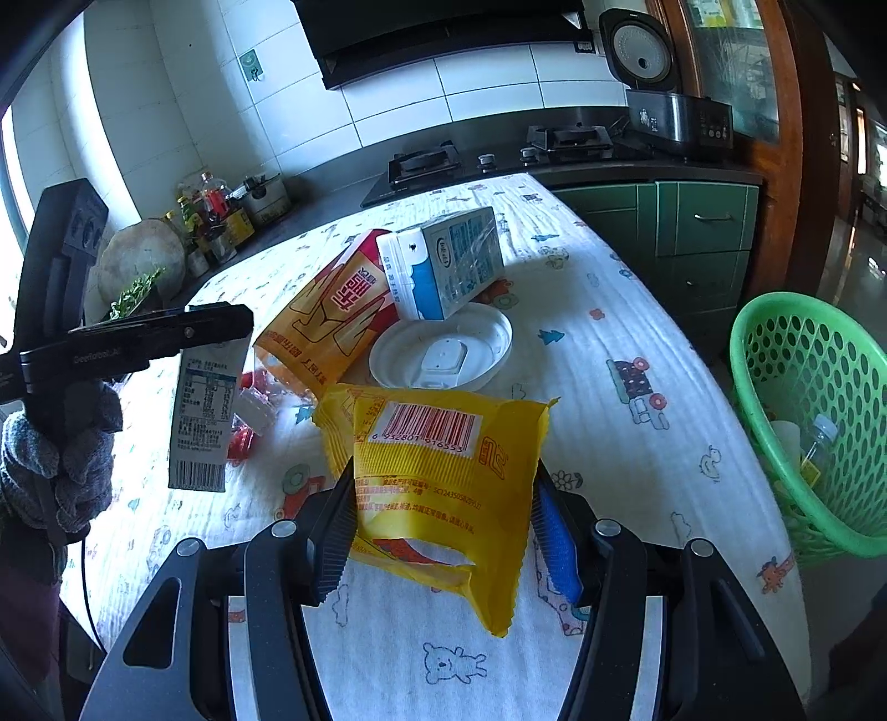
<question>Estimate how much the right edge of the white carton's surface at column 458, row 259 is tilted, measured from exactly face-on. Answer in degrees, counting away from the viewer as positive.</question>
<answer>57</answer>
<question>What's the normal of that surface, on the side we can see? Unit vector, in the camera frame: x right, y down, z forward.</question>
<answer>x=0.82, y=0.10, z=-0.57</answer>
